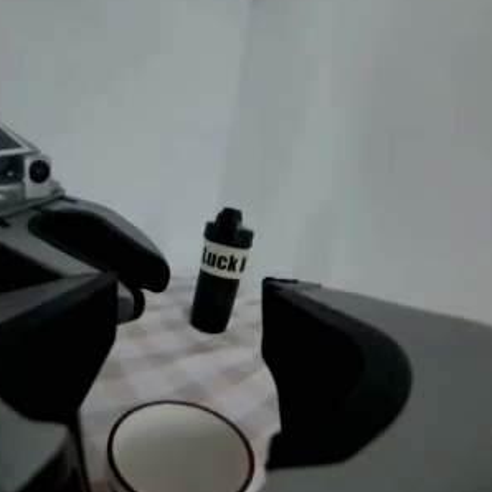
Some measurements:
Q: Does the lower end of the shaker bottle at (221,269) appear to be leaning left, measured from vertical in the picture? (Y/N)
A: Y
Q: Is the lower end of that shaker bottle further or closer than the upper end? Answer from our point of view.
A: Further.
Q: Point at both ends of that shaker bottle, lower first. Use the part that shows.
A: (205,332) and (234,208)
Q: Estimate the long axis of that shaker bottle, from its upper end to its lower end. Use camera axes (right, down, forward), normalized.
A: x=-0.22, y=0.95, z=0.22
